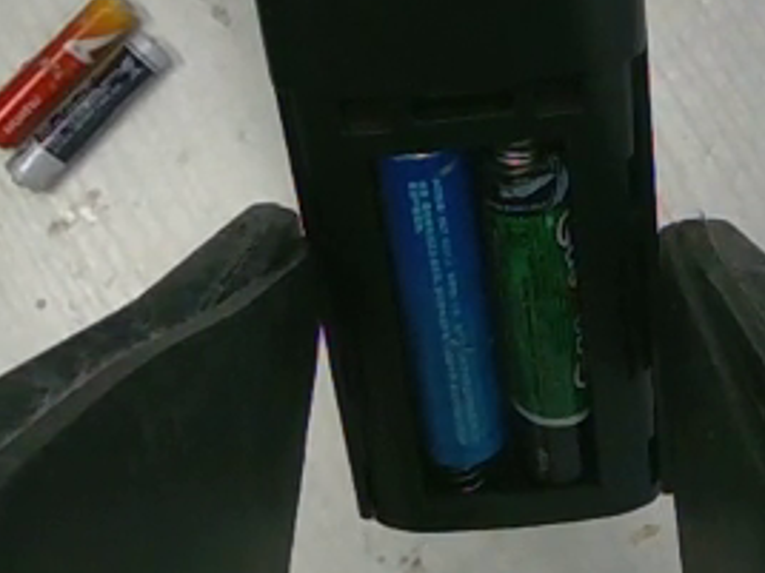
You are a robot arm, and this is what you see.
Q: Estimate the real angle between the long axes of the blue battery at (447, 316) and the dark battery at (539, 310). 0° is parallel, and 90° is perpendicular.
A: 2°
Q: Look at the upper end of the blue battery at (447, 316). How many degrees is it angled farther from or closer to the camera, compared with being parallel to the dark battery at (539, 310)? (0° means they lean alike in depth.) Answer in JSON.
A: {"direction": "closer", "degrees": 2}
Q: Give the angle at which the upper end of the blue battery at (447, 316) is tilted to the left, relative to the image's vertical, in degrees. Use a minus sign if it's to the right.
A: 7
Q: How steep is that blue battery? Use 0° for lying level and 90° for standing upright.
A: 29°
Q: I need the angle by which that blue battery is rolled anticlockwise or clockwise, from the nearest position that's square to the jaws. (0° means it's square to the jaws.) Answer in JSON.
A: {"direction": "anticlockwise", "degrees": 6}
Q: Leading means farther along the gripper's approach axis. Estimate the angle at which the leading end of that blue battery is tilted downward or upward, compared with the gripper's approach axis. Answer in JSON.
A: {"direction": "up", "degrees": 61}
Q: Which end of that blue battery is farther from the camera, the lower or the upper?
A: The lower end
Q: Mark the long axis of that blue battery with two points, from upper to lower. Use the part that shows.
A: (428, 152) and (467, 487)
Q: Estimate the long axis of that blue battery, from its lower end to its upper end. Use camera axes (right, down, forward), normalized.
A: (-0.12, -0.86, -0.49)
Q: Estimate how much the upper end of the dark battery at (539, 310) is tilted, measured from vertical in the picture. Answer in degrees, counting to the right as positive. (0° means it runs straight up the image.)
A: -6
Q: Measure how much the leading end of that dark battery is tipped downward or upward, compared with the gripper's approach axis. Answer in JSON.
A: {"direction": "up", "degrees": 60}
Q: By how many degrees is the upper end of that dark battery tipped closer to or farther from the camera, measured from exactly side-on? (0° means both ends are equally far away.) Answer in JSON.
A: {"direction": "closer", "degrees": 30}
